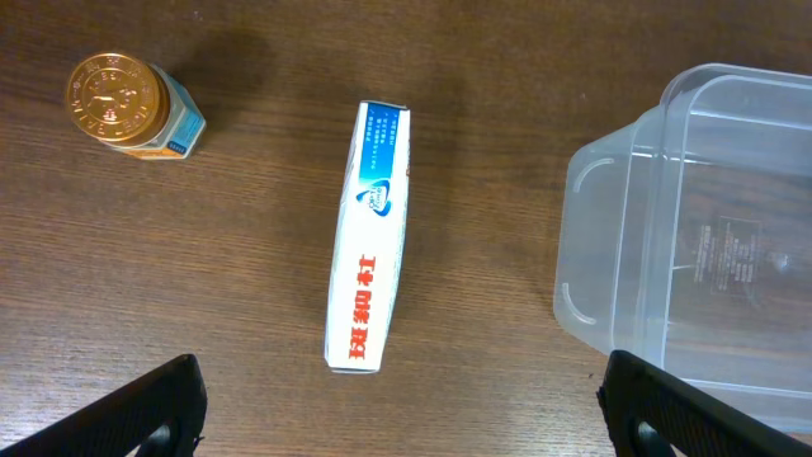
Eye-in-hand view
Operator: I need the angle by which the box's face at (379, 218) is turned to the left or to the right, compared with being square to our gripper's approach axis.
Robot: 12° right
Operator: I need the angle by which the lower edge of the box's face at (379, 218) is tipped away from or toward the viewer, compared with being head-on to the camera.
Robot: 1° away
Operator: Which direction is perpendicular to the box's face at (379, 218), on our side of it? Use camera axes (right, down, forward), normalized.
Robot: (0.18, 0.04, -0.98)
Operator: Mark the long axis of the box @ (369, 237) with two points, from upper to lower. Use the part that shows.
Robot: (388, 104) and (350, 373)
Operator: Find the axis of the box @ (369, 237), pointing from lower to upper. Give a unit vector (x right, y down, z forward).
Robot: (0.14, -0.99, 0.00)
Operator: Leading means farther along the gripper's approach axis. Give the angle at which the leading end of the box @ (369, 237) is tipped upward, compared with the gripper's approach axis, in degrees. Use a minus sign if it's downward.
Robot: 64
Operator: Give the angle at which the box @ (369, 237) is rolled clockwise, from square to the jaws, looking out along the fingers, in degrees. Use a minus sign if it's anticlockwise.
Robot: 8
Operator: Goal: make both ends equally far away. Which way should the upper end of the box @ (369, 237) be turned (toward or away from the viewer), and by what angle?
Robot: turn it 2° away from the viewer
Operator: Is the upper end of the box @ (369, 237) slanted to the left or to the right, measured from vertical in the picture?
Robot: right
